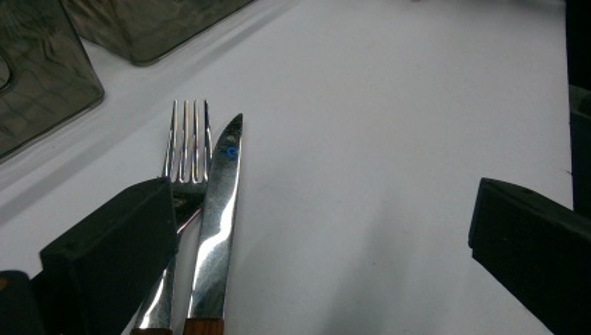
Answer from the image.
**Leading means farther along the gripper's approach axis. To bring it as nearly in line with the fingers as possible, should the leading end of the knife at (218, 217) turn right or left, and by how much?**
turn it right by 2 degrees

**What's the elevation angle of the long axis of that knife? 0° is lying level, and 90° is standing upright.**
0 degrees

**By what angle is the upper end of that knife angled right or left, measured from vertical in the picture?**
right by 8 degrees

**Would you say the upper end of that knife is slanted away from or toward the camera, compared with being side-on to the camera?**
away

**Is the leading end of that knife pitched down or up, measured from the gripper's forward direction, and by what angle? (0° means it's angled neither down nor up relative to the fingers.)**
up by 35 degrees

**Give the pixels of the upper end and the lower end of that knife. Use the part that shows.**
(232, 113) and (202, 334)

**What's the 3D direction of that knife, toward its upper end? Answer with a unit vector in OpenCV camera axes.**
[-0.03, -0.80, 0.60]

